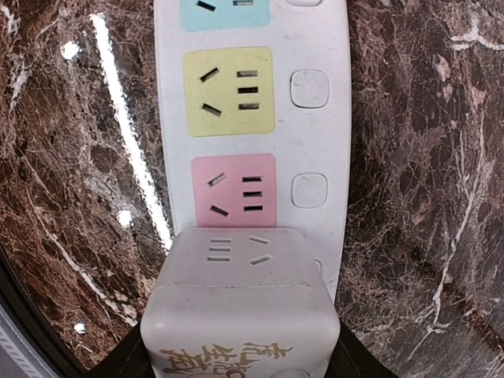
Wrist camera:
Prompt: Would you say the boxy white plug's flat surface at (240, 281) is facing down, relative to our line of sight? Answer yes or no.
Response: no

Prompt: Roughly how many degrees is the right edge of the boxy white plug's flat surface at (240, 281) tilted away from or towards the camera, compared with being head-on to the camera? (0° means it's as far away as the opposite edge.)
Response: away from the camera by 2 deg

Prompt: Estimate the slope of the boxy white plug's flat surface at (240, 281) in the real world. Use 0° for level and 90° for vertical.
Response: 86 deg

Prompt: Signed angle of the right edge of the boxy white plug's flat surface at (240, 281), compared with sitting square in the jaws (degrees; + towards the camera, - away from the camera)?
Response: -2

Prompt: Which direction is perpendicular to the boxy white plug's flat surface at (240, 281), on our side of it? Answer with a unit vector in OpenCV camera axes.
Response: (0.04, -0.92, -0.38)

